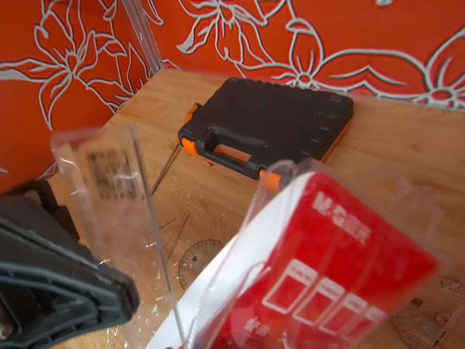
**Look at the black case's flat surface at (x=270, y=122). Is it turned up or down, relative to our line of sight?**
up

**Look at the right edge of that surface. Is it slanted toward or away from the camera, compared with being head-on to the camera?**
toward the camera

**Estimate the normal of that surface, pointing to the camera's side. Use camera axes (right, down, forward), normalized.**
[-0.19, -0.64, -0.74]

